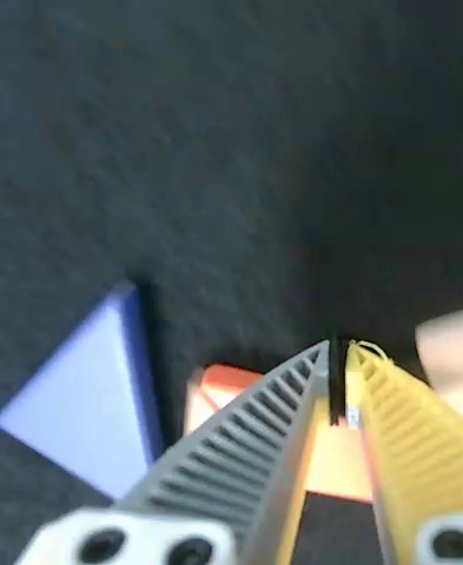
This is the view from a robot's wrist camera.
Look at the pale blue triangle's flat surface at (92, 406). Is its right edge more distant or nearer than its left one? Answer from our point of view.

Nearer.

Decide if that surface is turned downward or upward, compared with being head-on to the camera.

Downward.

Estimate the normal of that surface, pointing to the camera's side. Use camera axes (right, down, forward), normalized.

[-0.22, 0.46, -0.86]

